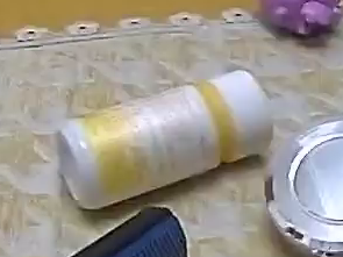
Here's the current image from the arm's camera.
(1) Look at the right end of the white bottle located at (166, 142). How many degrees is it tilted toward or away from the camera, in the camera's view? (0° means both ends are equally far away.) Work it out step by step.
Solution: Ends: right (270, 102); left (62, 181)
Axis, left to right (right, down, forward): x=0.89, y=-0.33, z=0.33
Result: 19 degrees away.
